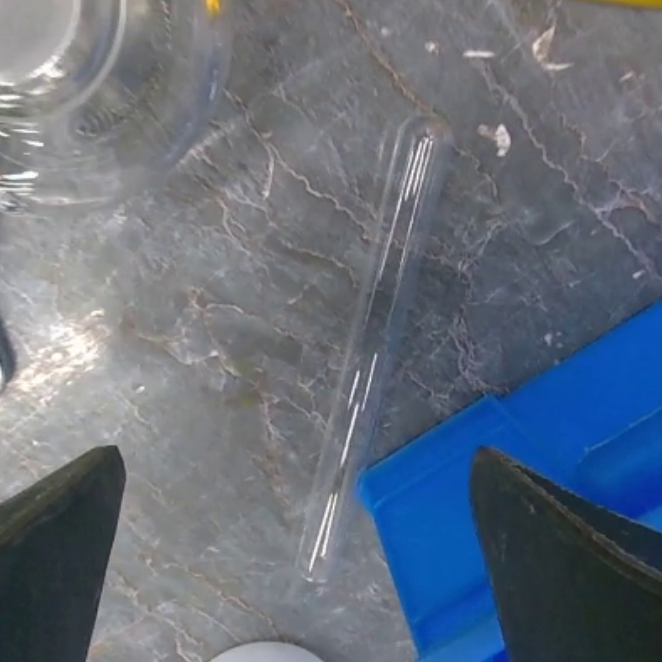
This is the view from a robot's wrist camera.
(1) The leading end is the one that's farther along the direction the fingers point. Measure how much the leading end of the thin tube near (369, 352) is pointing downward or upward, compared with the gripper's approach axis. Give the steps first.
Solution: Ends: upper (427, 114); lower (313, 581)
Axis, lower to upper (right, down, forward): (0.20, -0.93, -0.31)
Fingers: (-0.04, -0.72, 0.70)
Result: 63 deg up
